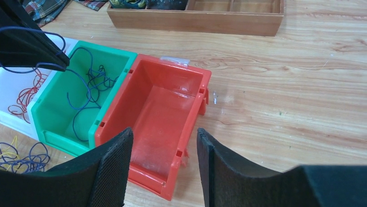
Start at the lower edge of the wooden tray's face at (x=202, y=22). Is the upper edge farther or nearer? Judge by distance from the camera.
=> nearer
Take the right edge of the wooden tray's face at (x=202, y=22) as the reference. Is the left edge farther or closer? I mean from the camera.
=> farther
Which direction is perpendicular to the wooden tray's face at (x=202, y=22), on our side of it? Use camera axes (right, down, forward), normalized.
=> [-0.20, 0.89, -0.40]
